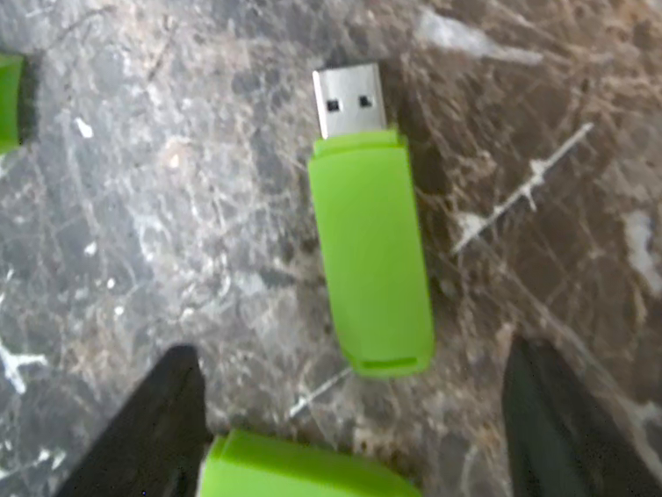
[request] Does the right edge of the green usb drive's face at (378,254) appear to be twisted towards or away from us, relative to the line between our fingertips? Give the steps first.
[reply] Normal (right, down, forward): [-0.24, 0.43, -0.87]
Line between the fingertips: [1.00, 0.02, -0.05]
Result: towards us
